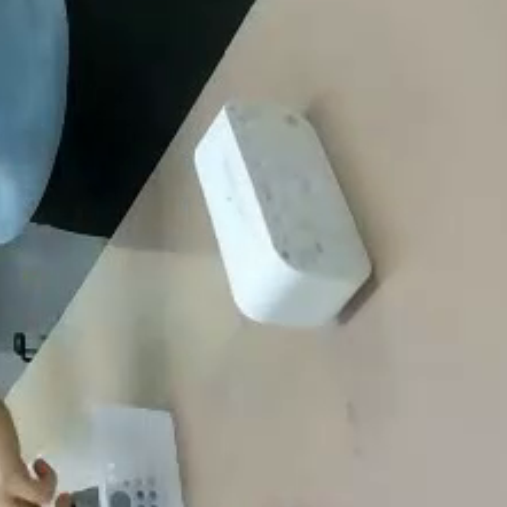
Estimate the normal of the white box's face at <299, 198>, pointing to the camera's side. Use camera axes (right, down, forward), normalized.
x=0.54, y=-0.52, z=-0.66
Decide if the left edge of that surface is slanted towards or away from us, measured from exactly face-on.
towards
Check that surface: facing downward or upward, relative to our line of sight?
up
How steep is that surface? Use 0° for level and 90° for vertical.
78 degrees
